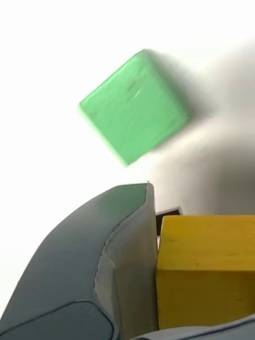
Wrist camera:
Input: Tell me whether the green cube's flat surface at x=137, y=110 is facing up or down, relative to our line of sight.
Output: down
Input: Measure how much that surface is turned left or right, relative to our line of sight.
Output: 7 degrees left
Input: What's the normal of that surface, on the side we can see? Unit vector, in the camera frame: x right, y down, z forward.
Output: x=-0.14, y=0.34, z=-0.93
